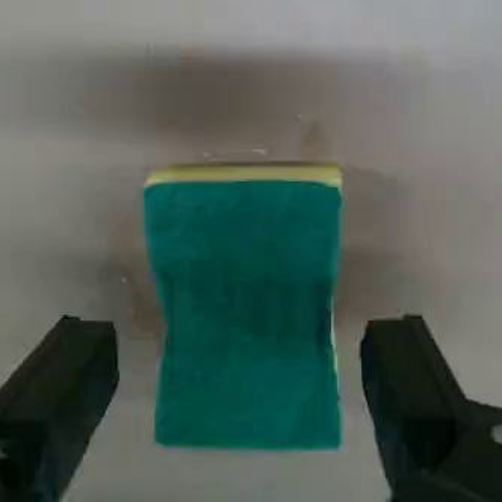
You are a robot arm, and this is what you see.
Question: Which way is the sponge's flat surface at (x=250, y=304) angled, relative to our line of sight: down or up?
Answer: Down.

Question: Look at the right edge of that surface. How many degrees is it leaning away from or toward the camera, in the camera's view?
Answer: 5 degrees toward.

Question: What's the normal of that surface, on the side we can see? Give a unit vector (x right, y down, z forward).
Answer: (-0.08, 0.37, -0.92)

